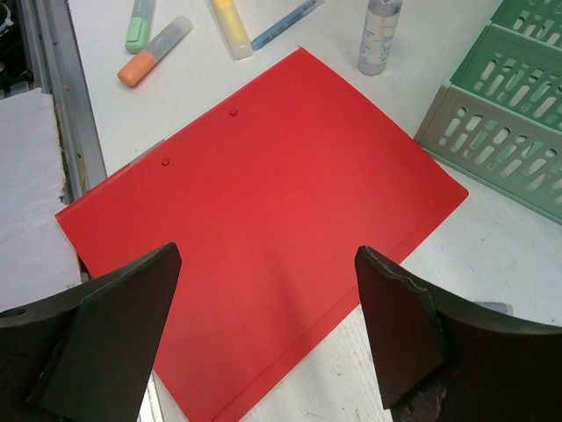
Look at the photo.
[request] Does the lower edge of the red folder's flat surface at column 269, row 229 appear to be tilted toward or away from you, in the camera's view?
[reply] toward me
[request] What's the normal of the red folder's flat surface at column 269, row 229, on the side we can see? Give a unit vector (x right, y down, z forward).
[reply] (-0.02, -0.36, -0.93)
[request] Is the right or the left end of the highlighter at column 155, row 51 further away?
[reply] the right end
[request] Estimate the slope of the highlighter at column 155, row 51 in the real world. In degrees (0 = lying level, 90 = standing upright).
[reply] 9 degrees
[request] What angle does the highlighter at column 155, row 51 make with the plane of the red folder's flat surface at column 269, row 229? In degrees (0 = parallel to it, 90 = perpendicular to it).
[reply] 9 degrees
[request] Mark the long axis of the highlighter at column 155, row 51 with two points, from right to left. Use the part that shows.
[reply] column 187, row 19 and column 123, row 83
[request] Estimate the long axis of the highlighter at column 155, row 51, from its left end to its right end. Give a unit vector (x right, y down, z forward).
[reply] (0.41, -0.79, 0.46)
